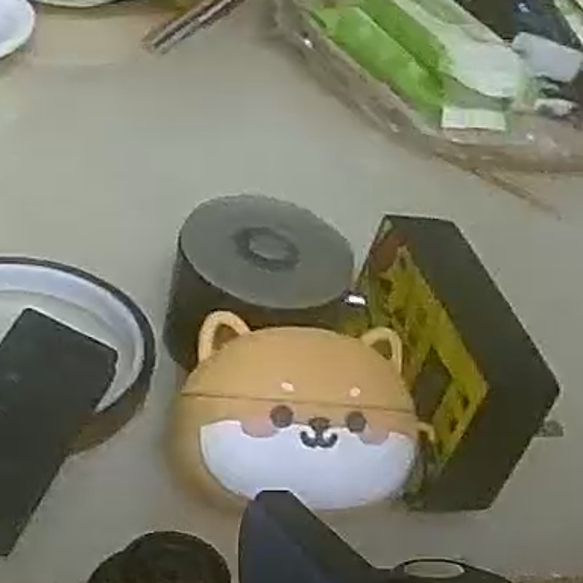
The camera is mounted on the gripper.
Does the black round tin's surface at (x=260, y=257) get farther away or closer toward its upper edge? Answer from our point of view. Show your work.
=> Normal (right, down, forward): [0.25, -0.75, -0.61]
Result: farther away
